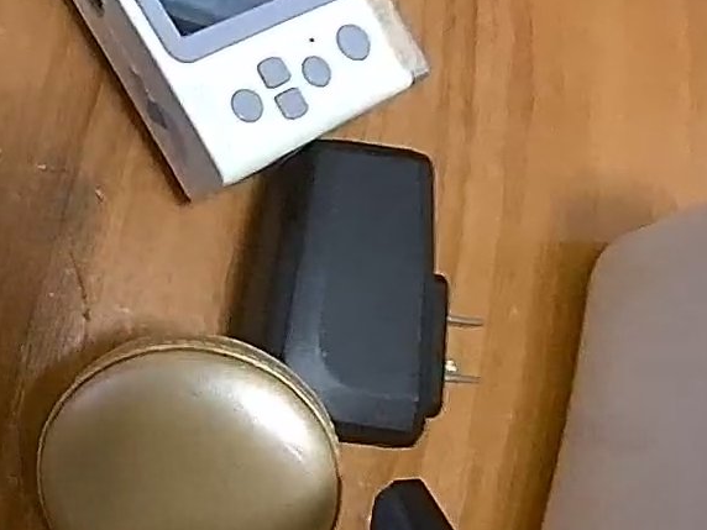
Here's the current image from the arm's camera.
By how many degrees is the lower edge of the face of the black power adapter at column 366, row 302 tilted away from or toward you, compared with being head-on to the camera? Toward by 8°
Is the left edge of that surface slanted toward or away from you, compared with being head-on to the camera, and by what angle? Toward by 25°
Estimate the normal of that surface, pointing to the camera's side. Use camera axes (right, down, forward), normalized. (0.41, -0.17, -0.90)
